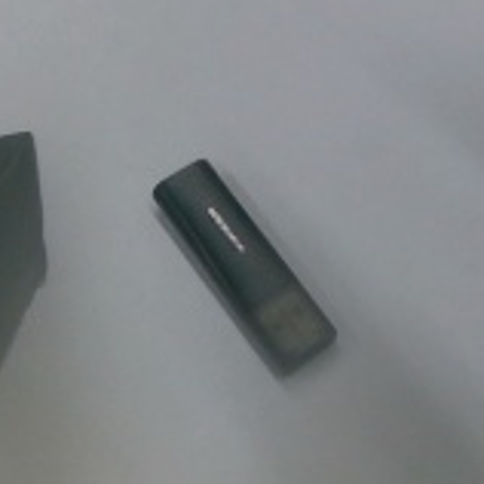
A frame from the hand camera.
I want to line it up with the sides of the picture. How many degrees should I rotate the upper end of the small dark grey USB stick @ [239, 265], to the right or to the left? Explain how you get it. Ends: upper [173, 174]; lower [309, 360]
Result: turn it 36° right
